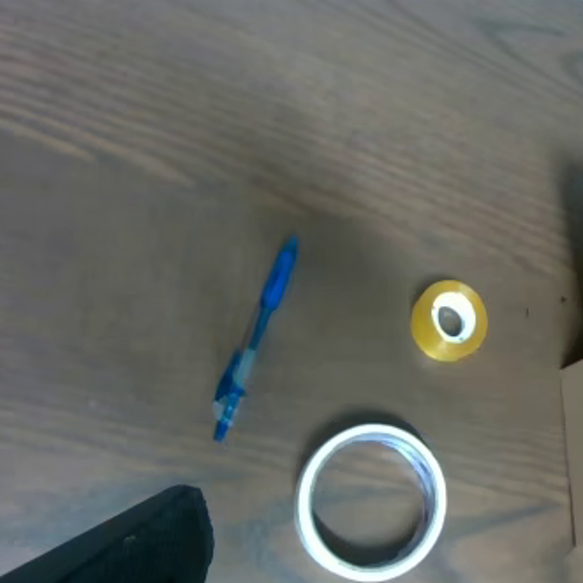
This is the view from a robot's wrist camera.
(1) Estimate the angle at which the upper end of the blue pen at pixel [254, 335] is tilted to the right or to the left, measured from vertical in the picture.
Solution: right by 23°
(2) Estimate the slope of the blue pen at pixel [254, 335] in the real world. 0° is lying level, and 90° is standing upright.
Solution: 2°
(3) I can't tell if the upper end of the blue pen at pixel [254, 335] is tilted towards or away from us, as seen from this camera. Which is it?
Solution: away
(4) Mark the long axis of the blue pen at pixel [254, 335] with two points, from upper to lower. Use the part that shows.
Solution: [296, 237] and [210, 439]
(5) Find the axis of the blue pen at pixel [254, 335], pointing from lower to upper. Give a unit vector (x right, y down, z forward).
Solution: (0.35, -0.87, 0.35)
